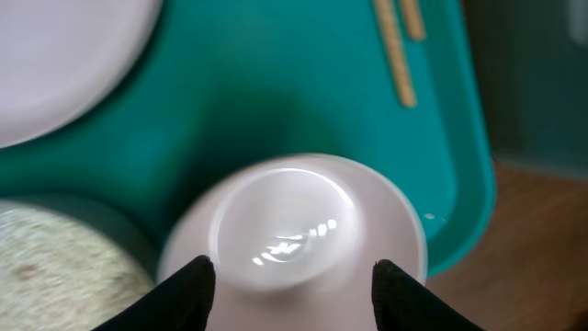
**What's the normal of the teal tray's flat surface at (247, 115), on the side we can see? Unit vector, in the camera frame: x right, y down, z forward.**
x=0.16, y=0.22, z=-0.96

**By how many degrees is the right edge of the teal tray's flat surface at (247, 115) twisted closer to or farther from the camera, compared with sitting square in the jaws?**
farther by 10°

